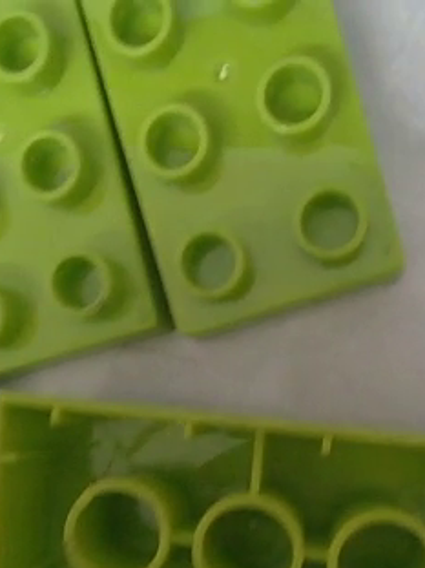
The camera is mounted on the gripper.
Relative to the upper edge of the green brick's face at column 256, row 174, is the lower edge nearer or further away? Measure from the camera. Nearer
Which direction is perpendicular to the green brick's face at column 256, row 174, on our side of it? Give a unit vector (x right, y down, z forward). [-0.21, -0.12, -0.97]
